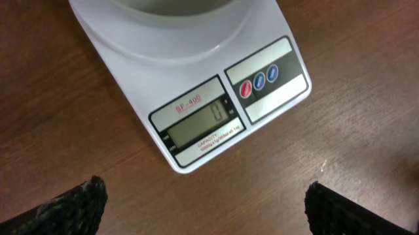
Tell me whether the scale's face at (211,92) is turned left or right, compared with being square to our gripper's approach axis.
Right

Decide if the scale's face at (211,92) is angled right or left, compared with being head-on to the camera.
Right

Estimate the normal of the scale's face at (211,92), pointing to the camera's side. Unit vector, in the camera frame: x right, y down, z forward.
(0.23, 0.11, -0.97)

